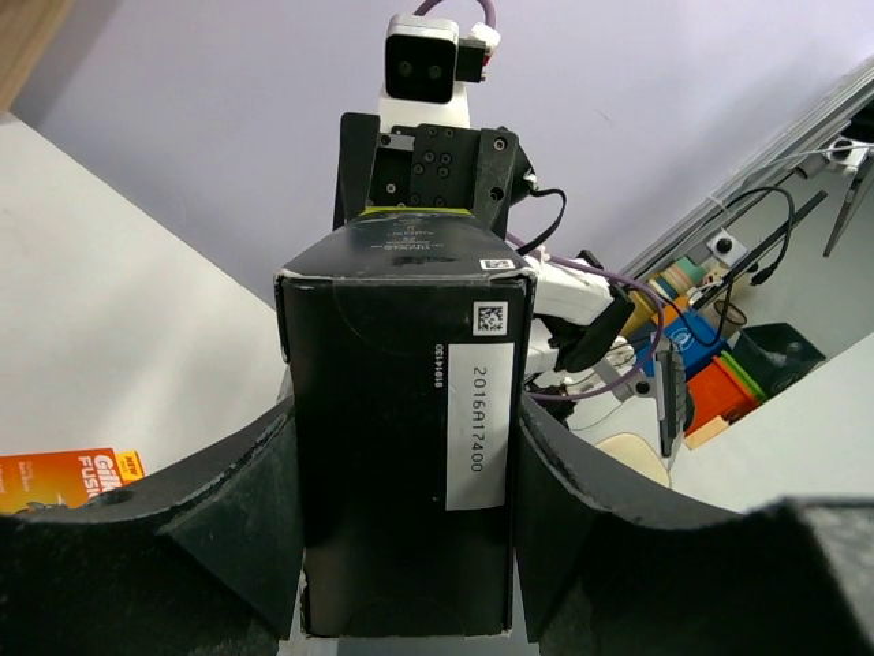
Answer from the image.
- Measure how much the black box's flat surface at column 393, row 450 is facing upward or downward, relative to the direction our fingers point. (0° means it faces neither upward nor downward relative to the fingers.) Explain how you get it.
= Normal (right, down, forward): [0.04, 0.27, -0.96]
Fingers: [0.01, -0.77, 0.64]
Result: Upward by 35°.
